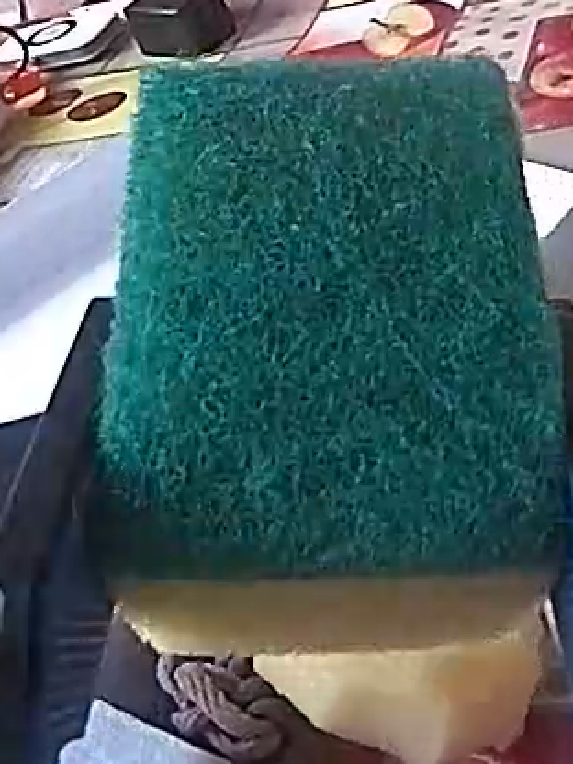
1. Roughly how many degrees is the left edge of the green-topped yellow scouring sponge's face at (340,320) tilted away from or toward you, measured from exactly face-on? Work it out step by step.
Normal (right, down, forward): [-0.04, -0.41, -0.91]
Result: 0 degrees
